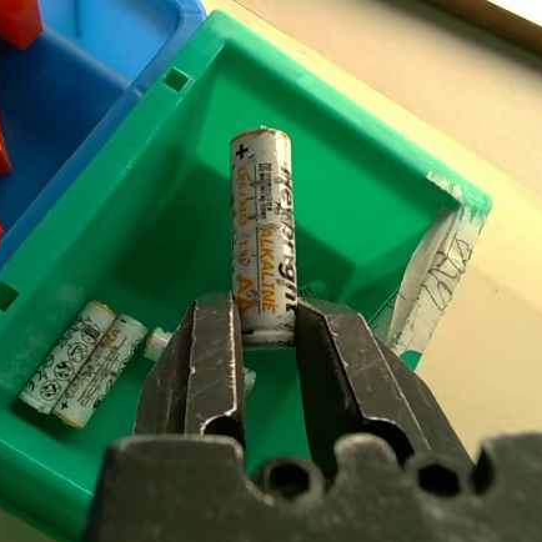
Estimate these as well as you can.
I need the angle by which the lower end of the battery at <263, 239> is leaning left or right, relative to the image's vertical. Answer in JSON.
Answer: {"direction": "right", "degrees": 1}
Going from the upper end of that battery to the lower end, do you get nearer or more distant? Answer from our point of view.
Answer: nearer
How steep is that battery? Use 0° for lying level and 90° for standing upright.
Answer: 5 degrees
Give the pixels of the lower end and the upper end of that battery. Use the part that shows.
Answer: <265, 346> and <261, 127>
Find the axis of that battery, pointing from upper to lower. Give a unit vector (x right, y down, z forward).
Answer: [0.02, 0.92, -0.39]
